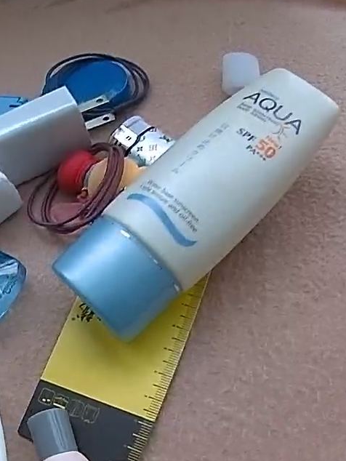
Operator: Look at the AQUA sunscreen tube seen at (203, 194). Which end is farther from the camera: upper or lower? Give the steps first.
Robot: Ends: upper (313, 78); lower (91, 312)
Axis, lower to upper (right, down, forward): (0.66, -0.69, 0.28)
Result: Upper
